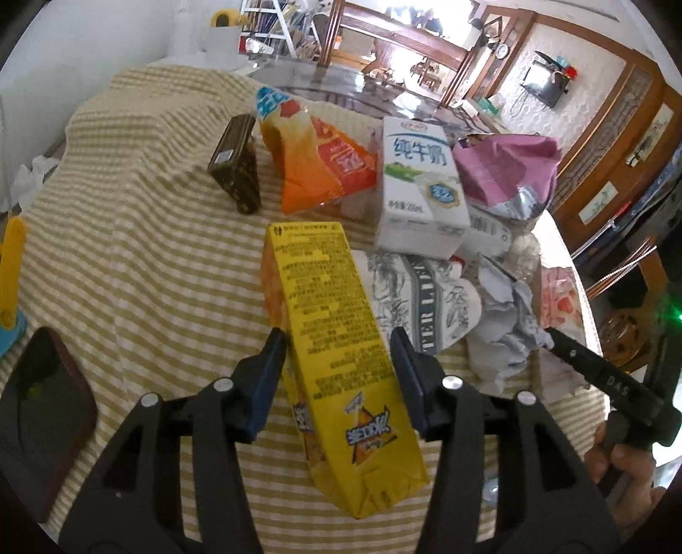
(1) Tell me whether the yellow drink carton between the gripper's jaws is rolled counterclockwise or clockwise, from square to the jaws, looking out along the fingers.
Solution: CCW
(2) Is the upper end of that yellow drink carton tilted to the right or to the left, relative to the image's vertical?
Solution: left
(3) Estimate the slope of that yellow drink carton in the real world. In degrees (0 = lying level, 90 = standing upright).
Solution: 2°
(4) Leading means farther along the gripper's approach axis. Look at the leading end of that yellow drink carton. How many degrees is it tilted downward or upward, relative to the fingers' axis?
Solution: up by 47°
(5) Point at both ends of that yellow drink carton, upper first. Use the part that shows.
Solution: (304, 216) and (380, 514)
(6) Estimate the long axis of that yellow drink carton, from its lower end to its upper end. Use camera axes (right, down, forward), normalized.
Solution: [-0.24, -0.88, 0.41]
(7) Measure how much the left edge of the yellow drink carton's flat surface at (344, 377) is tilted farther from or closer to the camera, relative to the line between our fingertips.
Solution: closer by 12°
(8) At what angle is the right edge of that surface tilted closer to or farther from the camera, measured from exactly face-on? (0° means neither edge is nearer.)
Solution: farther by 14°
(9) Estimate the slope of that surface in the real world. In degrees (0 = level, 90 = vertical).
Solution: 4°
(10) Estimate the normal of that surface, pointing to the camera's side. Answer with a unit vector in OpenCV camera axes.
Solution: [0.23, -0.48, -0.85]
